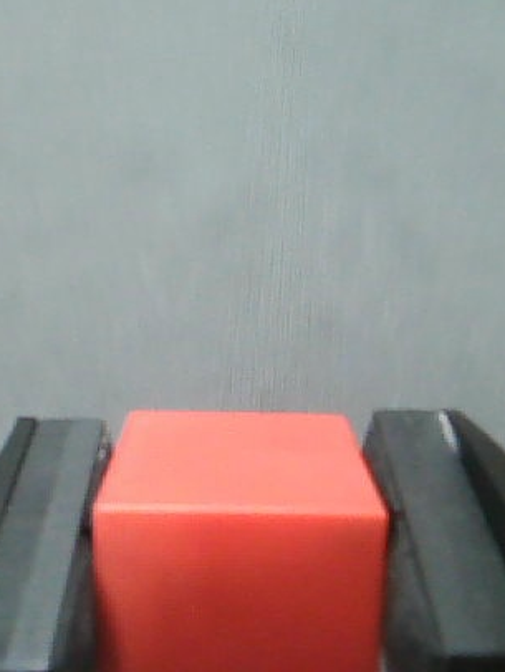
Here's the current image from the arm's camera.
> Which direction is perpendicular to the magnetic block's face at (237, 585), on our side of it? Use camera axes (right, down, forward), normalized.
[0.07, 0.30, -0.95]
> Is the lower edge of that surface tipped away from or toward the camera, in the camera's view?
away from the camera
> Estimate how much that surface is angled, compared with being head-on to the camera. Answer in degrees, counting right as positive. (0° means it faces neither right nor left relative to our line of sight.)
4
